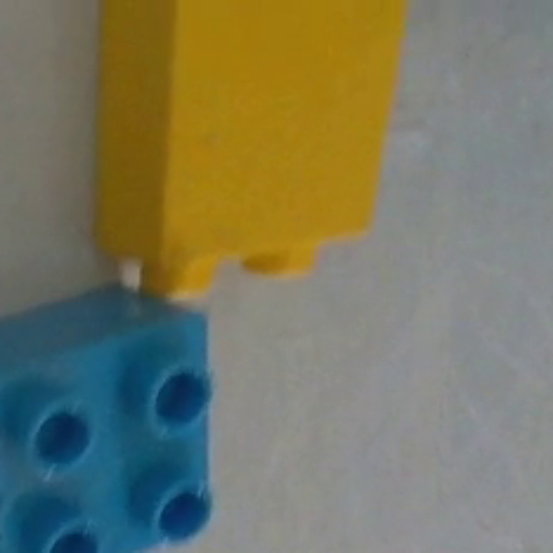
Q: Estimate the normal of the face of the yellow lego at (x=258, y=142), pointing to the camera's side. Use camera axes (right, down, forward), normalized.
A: (0.62, 0.23, -0.75)
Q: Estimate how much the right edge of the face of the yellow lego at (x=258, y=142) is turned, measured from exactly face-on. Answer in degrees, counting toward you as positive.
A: -38
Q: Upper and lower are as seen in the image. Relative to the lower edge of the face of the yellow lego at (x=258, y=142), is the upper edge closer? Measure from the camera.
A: Yes
